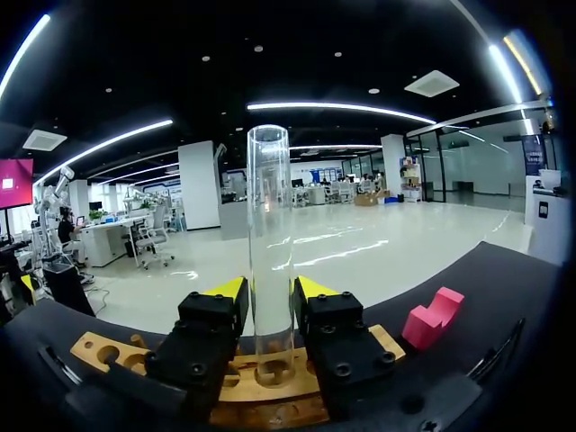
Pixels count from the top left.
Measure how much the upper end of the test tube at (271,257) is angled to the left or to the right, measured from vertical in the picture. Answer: 0°
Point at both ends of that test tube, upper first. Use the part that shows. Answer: (271,125) and (272,385)
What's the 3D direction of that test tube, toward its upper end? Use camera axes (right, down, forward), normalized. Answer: [-0.01, -0.99, 0.11]
